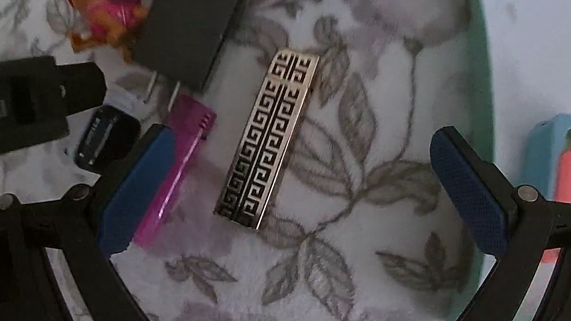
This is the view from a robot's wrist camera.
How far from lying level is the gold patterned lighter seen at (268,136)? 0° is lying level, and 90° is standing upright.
0°.
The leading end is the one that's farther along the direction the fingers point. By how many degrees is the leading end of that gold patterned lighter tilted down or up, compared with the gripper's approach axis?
51° up.
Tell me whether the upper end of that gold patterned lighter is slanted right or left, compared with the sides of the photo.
Right.
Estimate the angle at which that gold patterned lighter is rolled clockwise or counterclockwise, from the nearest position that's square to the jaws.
23° clockwise.
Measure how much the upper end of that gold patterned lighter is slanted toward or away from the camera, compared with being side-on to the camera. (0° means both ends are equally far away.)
4° away.
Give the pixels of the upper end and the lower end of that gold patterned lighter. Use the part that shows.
(298,48) and (237,223)
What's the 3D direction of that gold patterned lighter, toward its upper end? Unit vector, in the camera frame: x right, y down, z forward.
(0.32, -0.95, 0.00)
